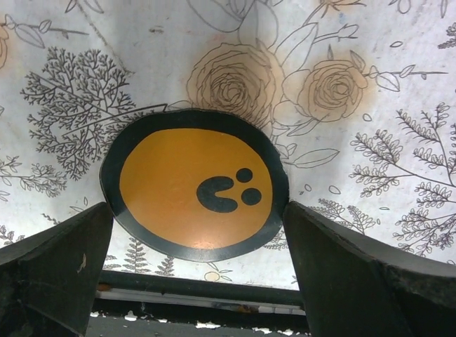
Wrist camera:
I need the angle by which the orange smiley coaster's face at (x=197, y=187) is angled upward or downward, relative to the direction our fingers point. Upward by 25°
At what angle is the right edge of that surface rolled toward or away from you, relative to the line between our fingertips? 0°
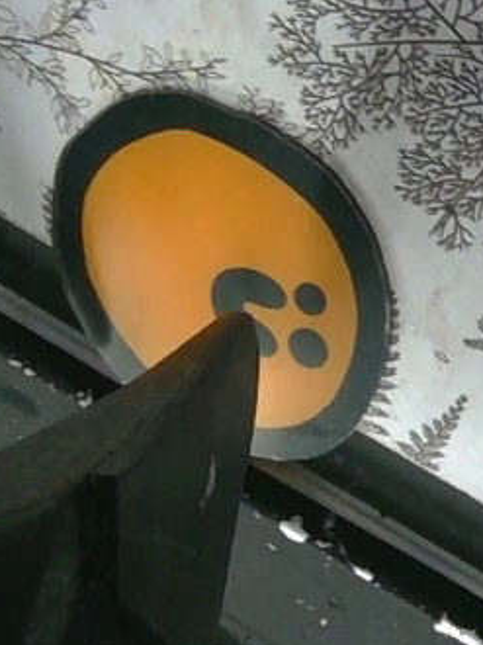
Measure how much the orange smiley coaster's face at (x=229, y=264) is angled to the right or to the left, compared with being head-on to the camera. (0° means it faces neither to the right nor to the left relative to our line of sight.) To the left by 32°
